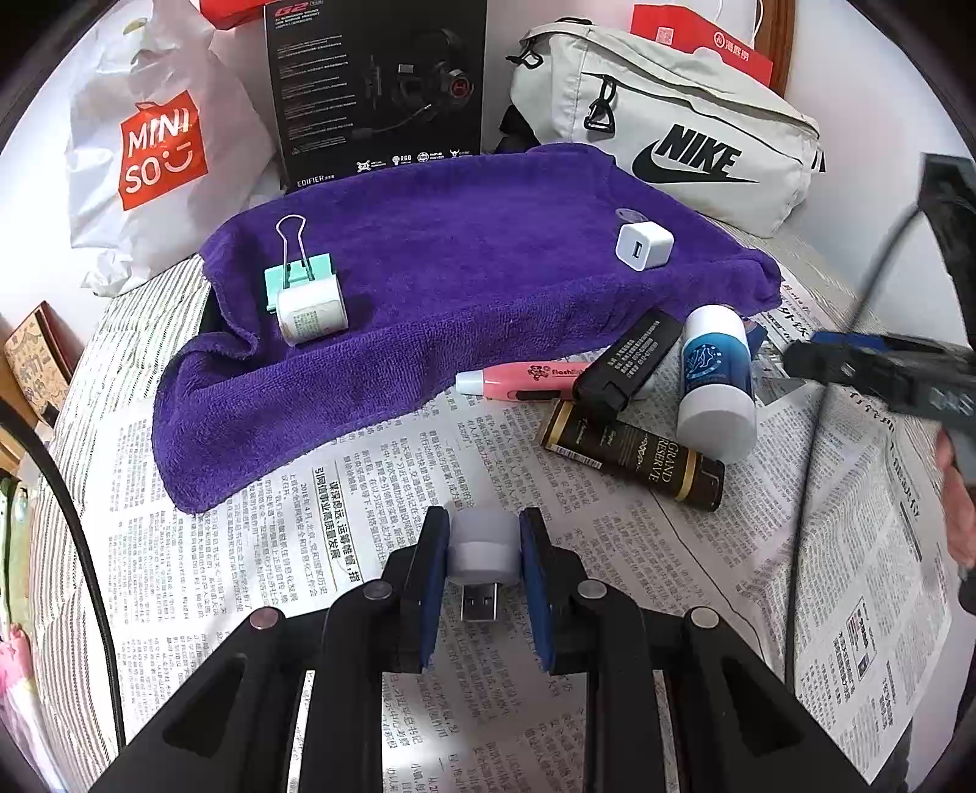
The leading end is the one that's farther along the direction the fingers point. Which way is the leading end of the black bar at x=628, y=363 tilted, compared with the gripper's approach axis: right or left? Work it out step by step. Ends: upper x=670, y=313; lower x=585, y=413
Axis, lower to upper (right, down, forward): x=0.66, y=-0.56, z=0.50
Fingers: x=-0.03, y=-0.19, z=0.98
Result: right
